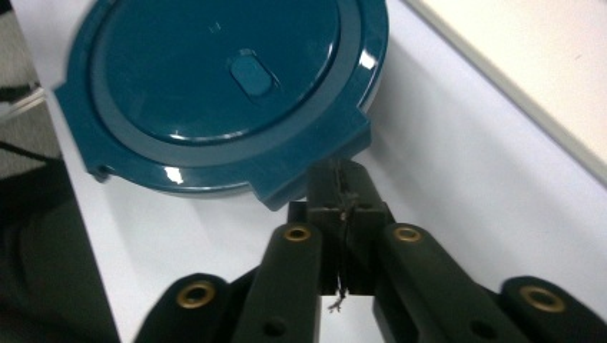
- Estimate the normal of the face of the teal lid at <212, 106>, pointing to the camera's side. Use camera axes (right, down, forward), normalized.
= (-0.14, -0.30, -0.95)
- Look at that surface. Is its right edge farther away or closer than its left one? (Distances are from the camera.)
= closer
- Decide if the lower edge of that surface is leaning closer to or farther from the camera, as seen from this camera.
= closer to the camera
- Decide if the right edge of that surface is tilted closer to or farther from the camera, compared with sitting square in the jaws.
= closer to the camera
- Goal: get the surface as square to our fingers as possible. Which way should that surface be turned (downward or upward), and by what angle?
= turn it downward by 35 deg
